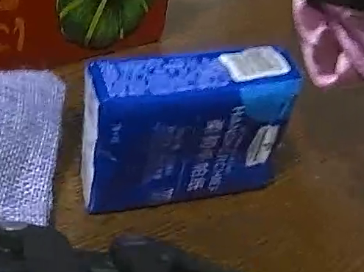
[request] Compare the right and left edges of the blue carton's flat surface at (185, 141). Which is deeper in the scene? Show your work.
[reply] Normal (right, down, forward): [0.33, 0.68, -0.66]
Result: the right edge
